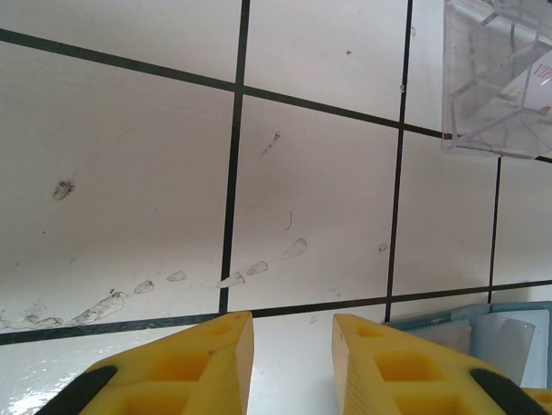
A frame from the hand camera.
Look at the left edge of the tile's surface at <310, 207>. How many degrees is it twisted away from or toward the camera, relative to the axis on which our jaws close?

30° toward the camera

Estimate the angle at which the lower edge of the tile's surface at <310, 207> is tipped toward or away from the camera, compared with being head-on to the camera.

4° away from the camera

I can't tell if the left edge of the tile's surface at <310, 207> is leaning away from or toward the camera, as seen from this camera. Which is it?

toward the camera

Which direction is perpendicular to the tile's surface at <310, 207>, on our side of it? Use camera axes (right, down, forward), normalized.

[0.46, 0.06, -0.89]

